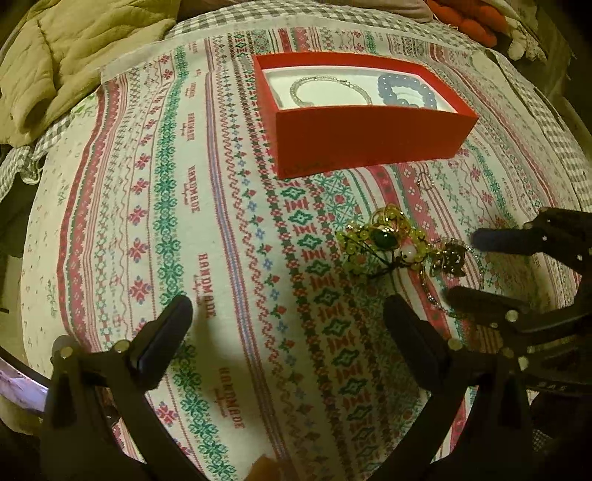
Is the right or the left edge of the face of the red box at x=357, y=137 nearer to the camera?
Left
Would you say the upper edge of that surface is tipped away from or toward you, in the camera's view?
Toward
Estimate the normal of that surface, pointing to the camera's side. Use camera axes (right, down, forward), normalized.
(0.25, 0.89, -0.38)
